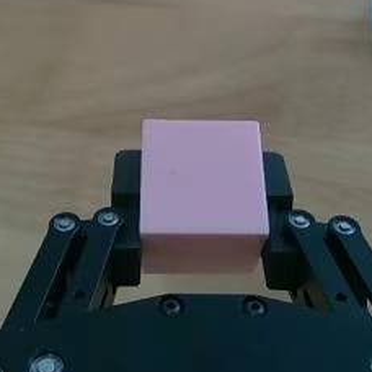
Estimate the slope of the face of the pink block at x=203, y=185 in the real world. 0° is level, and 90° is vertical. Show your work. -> Normal (right, down, forward): x=0.01, y=-0.55, z=-0.83
Up: x=-0.18, y=-0.48, z=-0.86
Result: 11 degrees
